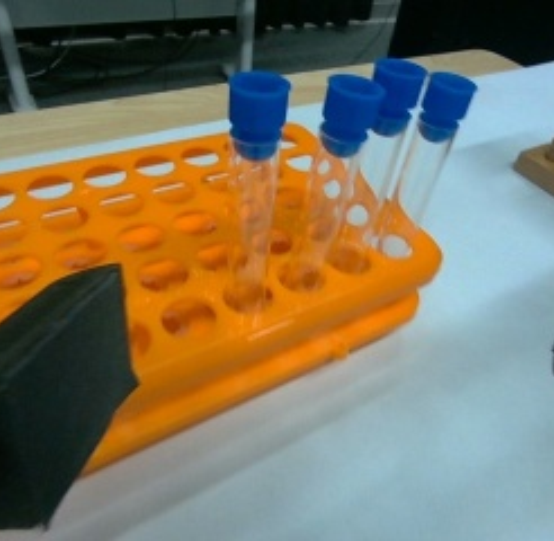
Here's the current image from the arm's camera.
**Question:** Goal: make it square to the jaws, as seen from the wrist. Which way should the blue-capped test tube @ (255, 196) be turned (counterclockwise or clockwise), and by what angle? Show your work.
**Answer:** Ends: lower (249, 312); upper (261, 72)
Axis, upper to lower (right, down, forward): (-0.07, 0.67, 0.74)
Fingers: (0.04, -0.30, 0.95)
Result: Turn it counterclockwise by 7°.

